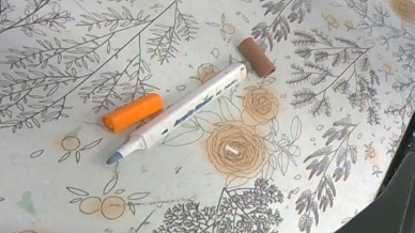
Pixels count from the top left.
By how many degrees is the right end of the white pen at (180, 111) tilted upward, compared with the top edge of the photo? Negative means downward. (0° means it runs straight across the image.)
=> 36
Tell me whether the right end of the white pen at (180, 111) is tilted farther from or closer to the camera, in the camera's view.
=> Farther.
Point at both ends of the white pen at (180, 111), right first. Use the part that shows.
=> (245, 65) and (107, 164)
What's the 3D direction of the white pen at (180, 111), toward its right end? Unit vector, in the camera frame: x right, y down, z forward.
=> [0.67, -0.57, 0.48]
